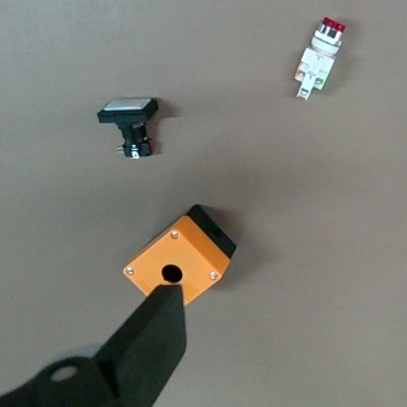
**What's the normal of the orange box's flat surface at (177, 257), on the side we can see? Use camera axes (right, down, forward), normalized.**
x=-0.32, y=0.31, z=-0.89

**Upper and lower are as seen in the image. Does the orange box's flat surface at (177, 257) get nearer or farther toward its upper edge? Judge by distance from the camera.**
nearer

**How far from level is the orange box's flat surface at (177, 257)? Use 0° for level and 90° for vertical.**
5 deg

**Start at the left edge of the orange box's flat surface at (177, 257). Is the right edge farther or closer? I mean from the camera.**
closer

